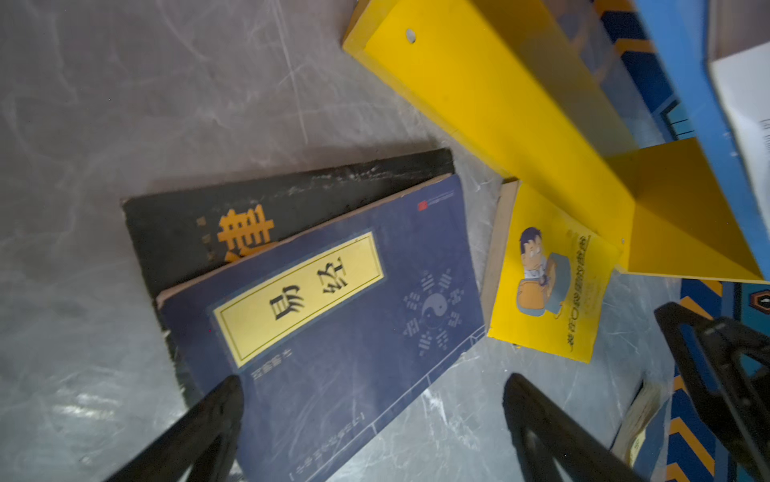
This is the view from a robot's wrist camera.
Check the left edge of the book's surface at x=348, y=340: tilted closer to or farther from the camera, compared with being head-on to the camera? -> closer
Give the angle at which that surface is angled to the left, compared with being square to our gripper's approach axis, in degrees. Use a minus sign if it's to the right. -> -33
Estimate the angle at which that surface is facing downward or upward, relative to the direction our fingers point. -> up by 26 degrees
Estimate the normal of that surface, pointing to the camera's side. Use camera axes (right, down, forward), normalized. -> (0.54, 0.02, -0.84)
